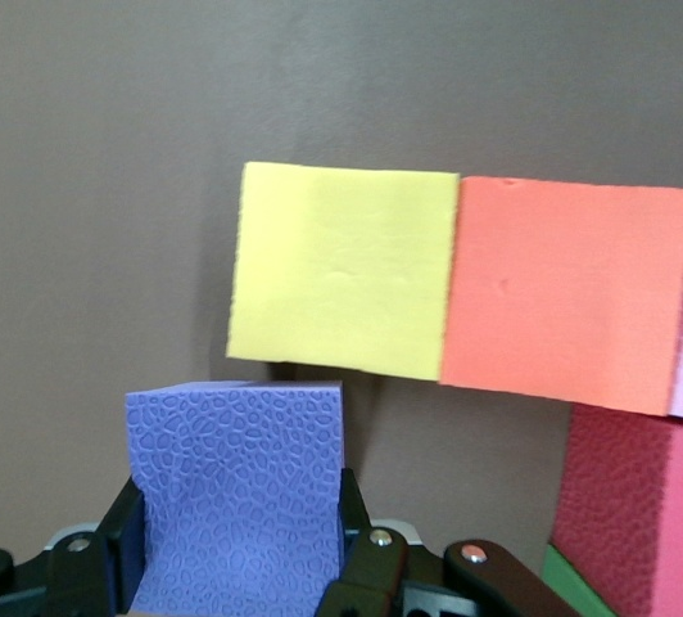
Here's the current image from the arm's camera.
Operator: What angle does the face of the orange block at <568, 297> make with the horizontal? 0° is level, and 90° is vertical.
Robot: 0 degrees
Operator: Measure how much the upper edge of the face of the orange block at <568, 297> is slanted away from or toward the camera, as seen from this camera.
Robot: Away by 1 degree
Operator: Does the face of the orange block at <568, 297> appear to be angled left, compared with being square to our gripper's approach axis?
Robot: Yes
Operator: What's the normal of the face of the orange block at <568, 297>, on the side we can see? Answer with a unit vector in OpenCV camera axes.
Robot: (-0.03, 0.00, -1.00)
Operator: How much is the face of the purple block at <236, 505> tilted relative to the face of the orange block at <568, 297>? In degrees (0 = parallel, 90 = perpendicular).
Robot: 8 degrees
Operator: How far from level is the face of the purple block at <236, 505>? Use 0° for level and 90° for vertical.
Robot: 8 degrees
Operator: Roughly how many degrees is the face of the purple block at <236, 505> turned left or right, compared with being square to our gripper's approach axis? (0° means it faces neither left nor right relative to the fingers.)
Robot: Left by 5 degrees
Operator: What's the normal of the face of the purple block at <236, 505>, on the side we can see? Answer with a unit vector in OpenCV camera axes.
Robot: (0.05, -0.12, -0.99)
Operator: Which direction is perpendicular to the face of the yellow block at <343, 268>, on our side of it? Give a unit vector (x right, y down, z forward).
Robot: (-0.03, -0.01, -1.00)
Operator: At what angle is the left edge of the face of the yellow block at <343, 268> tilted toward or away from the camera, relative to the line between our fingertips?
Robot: Away by 10 degrees
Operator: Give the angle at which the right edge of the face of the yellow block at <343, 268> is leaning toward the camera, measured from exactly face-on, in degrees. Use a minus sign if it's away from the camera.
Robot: 1
